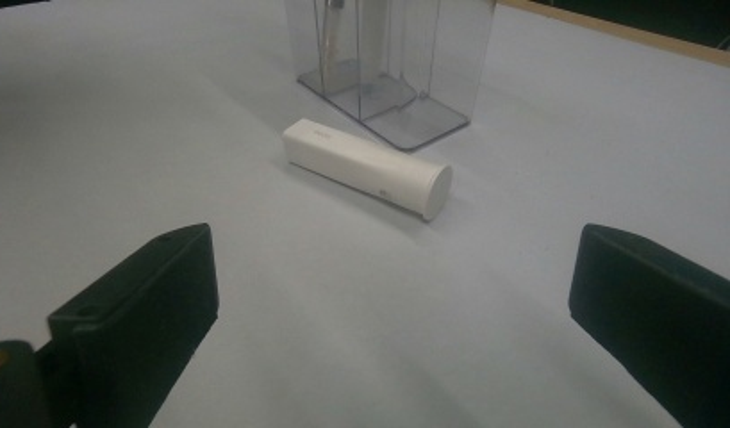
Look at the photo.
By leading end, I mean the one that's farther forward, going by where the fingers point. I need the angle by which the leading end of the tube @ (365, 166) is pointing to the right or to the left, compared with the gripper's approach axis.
54 degrees to the left
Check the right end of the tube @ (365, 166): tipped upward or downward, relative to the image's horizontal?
downward
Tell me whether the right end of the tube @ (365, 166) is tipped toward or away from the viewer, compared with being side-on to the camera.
toward the viewer
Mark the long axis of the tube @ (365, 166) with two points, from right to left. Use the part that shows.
(447, 198) and (283, 133)
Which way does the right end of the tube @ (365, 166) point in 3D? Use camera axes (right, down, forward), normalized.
x=0.81, y=0.38, z=-0.45
